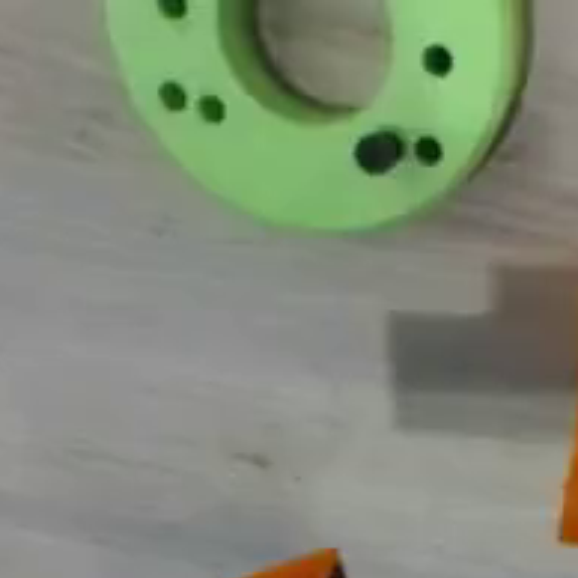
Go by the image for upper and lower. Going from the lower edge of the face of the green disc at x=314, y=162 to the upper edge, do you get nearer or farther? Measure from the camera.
nearer

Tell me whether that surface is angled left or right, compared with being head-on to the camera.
left

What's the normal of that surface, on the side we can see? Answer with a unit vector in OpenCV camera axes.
(-0.33, 0.29, -0.90)

